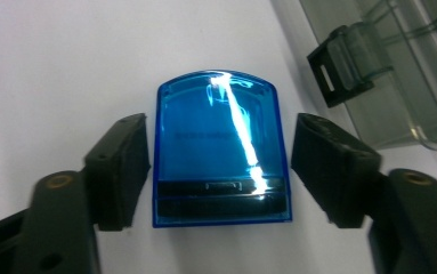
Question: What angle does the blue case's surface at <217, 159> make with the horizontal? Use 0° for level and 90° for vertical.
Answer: 3°

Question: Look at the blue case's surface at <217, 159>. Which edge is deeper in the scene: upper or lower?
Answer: the upper edge

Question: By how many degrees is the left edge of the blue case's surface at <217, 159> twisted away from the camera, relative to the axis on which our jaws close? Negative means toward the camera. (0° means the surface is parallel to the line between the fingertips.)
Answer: -2

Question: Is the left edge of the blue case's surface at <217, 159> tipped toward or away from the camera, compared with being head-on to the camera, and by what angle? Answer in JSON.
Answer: {"direction": "toward", "degrees": 6}

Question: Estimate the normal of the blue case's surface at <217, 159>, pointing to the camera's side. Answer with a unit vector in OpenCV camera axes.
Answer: [0.10, -0.23, -0.97]

